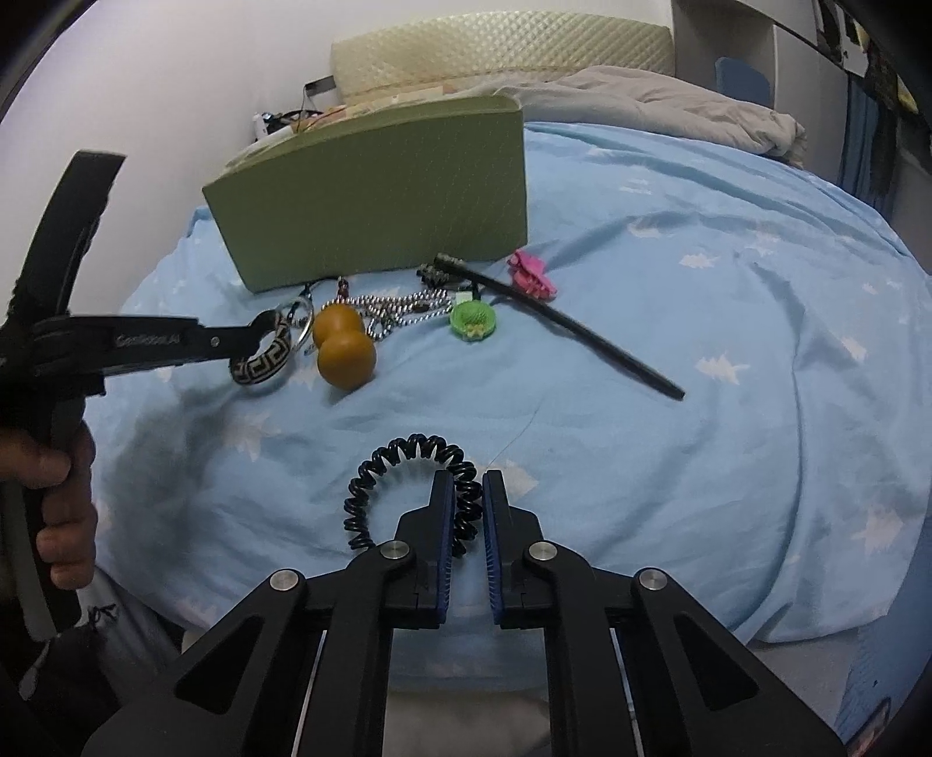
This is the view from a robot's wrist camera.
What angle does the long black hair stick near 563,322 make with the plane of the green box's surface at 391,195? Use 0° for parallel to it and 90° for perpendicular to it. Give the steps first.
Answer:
Ends: right 683,398; left 436,256
Axis, left to right (right, down, forward): [0.65, 0.52, -0.56]
Other normal: [-0.07, 0.72, -0.69]
Result: 45°
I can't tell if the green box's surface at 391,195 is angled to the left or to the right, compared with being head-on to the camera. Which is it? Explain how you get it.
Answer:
Normal (right, down, forward): [-0.07, 0.72, -0.69]
Result: to the left
